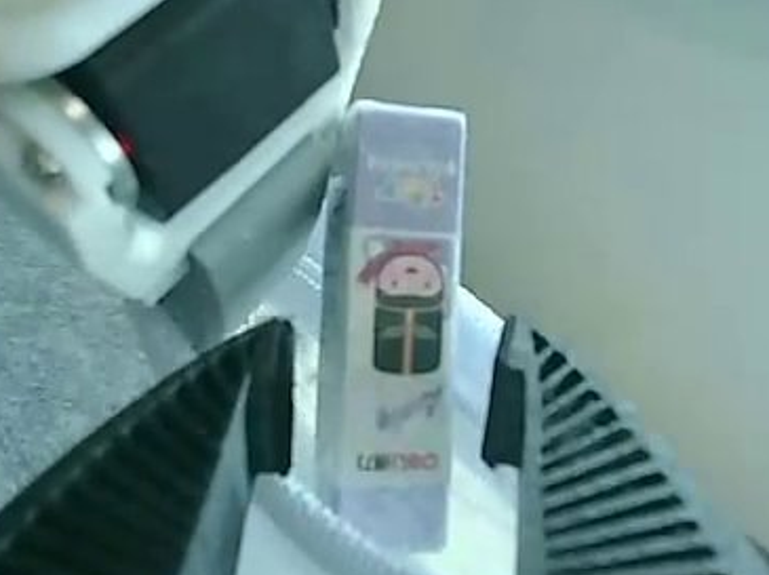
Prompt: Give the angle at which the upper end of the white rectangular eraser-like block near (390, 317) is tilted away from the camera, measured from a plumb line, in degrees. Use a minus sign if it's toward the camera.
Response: 26

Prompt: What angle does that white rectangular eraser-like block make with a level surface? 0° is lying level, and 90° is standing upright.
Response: 58°

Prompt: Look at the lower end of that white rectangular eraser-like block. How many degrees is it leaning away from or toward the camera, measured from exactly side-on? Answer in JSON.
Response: {"direction": "away", "degrees": 3}

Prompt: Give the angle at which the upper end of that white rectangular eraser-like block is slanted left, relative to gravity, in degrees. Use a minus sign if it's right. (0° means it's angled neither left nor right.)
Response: 21

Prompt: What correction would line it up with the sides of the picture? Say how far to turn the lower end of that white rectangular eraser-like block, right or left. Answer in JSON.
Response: {"turn": "right", "degrees": 3}

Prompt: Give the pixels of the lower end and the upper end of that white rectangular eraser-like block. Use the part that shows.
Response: (379, 548) and (401, 103)

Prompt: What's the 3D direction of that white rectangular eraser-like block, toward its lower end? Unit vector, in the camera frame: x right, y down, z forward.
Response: (-0.05, 1.00, 0.02)

